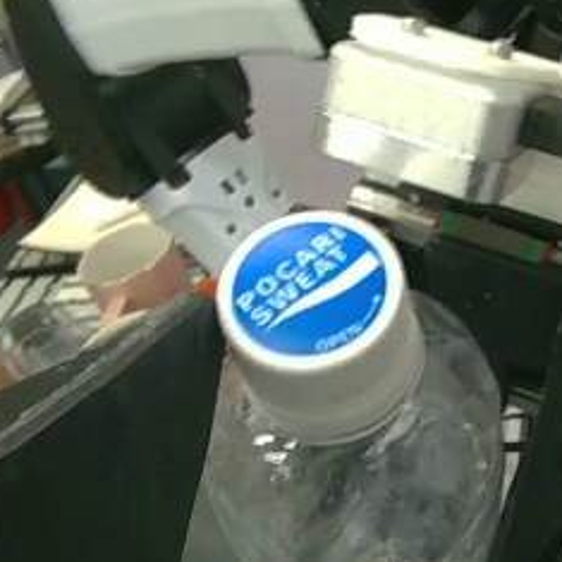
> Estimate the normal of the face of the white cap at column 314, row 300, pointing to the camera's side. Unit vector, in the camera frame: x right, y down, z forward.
[-0.15, -0.49, -0.86]
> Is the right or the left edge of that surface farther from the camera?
left
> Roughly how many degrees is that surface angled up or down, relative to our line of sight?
up by 28°
